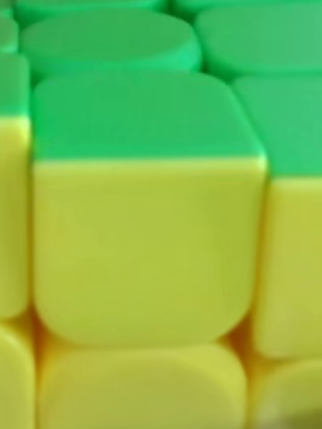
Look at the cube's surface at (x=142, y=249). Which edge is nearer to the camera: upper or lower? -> The upper edge
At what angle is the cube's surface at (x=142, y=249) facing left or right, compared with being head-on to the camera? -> Right by 6 degrees
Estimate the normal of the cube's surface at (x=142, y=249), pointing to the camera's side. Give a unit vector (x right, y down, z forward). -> [0.11, 0.50, -0.86]
